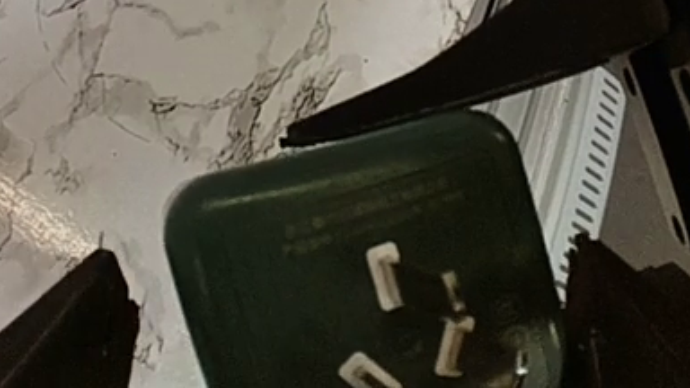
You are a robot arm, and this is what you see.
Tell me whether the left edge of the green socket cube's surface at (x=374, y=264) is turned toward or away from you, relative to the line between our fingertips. Toward me
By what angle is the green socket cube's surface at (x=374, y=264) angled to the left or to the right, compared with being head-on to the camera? 19 degrees to the right
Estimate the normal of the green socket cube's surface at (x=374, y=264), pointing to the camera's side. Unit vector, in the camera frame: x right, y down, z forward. (0.29, -0.01, -0.96)
